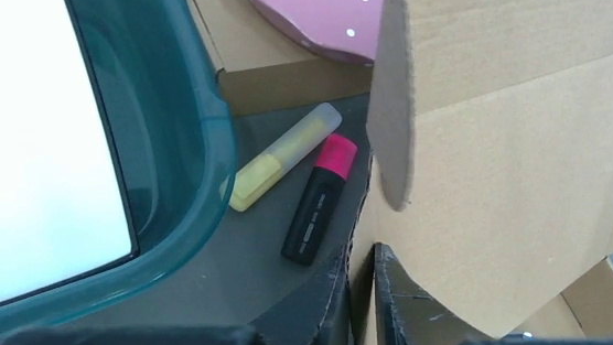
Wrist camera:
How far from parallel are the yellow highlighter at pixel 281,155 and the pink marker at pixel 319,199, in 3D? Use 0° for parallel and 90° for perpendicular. 21 degrees
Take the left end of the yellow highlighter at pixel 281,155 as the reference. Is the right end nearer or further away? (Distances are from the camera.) further away
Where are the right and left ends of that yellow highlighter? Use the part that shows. 335,109 and 227,203
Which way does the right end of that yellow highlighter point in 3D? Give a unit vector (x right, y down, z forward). (0.62, -0.60, 0.51)
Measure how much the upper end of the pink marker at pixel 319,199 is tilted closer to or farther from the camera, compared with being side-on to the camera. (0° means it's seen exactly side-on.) 22 degrees farther from the camera
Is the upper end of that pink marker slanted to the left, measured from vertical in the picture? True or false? false
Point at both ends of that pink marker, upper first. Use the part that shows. 345,138 and 293,261
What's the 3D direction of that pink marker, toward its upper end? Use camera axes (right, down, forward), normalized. (0.37, -0.83, 0.41)
